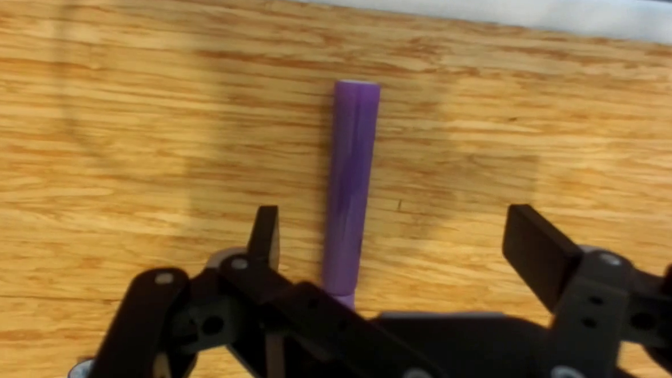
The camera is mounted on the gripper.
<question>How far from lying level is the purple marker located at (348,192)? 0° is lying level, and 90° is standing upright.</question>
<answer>3 degrees</answer>
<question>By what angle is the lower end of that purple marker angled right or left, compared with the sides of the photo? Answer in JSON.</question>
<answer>{"direction": "left", "degrees": 6}</answer>
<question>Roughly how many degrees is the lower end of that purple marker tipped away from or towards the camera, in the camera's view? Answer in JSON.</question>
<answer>{"direction": "away", "degrees": 22}</answer>
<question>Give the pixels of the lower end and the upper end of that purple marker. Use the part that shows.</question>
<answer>(336,306) and (359,81)</answer>
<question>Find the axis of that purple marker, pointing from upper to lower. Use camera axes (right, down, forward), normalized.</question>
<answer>[-0.09, 0.93, 0.35]</answer>
